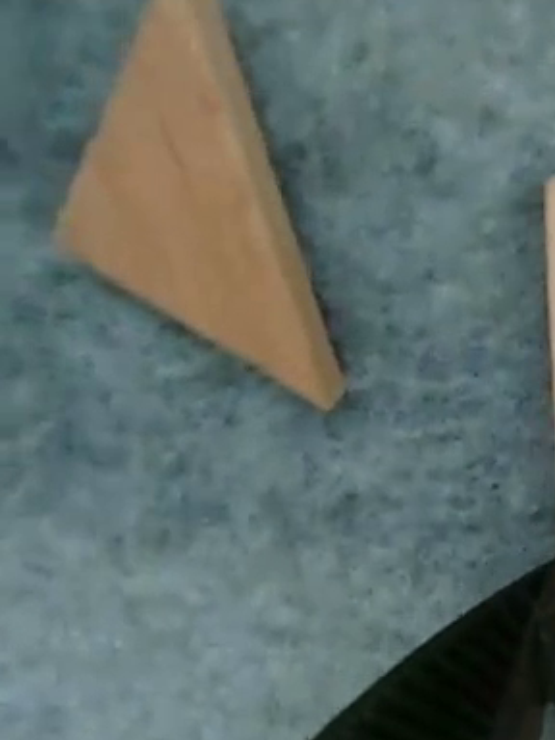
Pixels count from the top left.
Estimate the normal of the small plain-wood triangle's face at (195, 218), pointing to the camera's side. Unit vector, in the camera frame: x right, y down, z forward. [-0.46, 0.40, -0.79]
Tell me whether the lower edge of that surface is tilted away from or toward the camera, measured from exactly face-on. Away
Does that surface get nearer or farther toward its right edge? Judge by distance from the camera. Nearer
